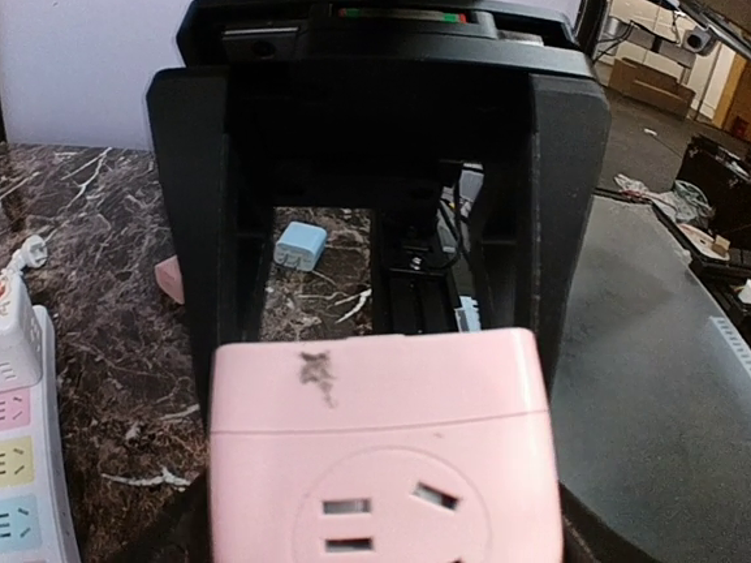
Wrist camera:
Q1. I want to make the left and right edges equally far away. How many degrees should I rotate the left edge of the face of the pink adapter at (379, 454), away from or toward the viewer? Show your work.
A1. Normal (right, down, forward): (0.03, -0.43, -0.90)
Result: Turn it away from the viewer by 2°

